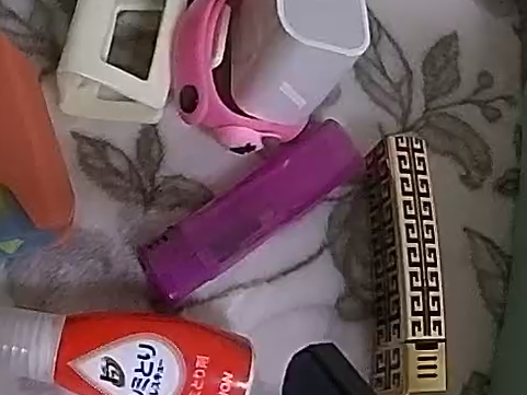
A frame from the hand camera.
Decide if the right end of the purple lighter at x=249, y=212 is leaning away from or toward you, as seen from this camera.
Away from me
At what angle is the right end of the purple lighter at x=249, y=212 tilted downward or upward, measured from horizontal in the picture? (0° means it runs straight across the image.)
37° upward
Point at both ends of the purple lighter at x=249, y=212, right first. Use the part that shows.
x=348, y=135 and x=147, y=286
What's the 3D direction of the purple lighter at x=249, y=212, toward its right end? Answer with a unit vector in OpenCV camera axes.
[0.74, -0.54, 0.41]
